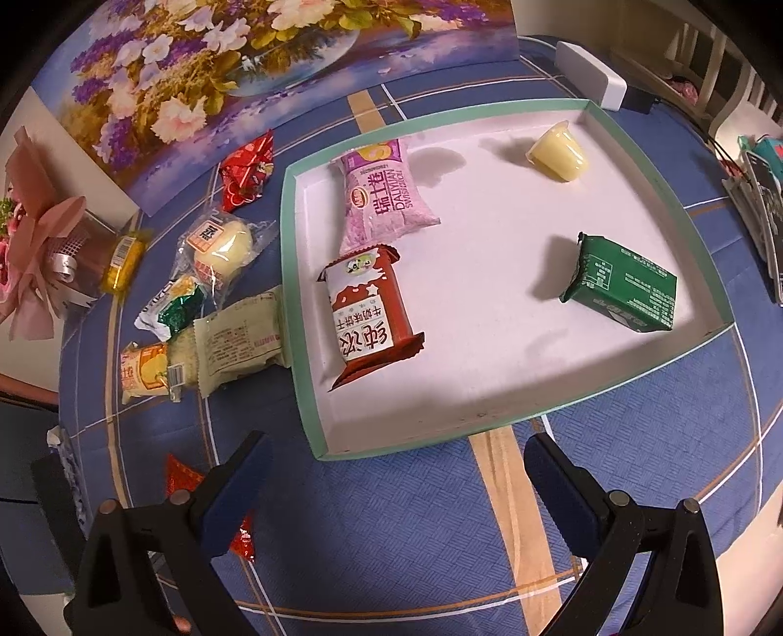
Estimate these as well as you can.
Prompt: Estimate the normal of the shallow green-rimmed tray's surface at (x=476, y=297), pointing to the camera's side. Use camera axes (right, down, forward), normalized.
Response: (-0.24, -0.30, -0.92)

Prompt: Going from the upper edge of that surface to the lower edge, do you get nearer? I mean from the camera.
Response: yes

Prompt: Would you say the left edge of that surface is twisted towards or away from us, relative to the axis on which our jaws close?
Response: away

